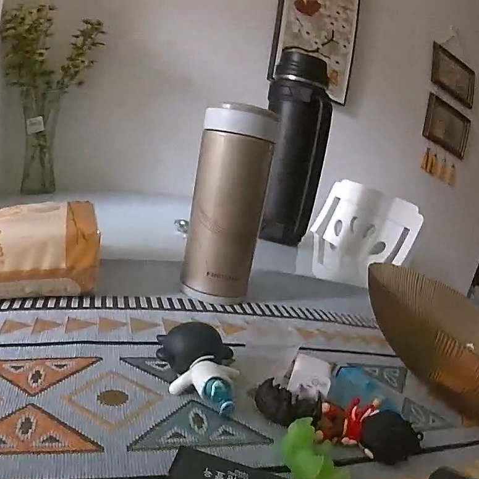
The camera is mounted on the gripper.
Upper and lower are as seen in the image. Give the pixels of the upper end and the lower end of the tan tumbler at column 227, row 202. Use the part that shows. column 244, row 104 and column 208, row 301
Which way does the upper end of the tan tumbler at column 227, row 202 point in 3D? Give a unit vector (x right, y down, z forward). [0.22, -0.96, -0.20]
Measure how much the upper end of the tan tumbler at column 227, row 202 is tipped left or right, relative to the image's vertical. Right by 10°
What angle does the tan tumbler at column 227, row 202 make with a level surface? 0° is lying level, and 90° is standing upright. 89°
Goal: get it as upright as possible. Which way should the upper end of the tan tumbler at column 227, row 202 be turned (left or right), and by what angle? 0°
